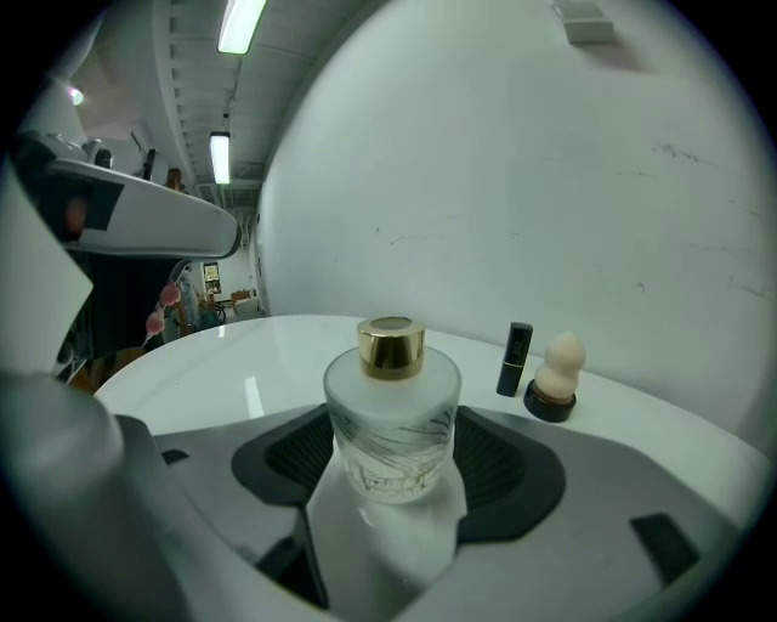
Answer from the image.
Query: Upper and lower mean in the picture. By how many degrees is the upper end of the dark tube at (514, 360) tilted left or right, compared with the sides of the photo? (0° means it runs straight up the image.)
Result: 14 deg right
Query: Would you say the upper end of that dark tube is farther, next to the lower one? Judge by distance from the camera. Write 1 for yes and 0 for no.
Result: 0
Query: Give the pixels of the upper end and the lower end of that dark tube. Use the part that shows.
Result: (522, 323) and (504, 396)
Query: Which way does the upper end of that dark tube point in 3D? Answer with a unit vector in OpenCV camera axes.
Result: x=0.01, y=-0.97, z=-0.23
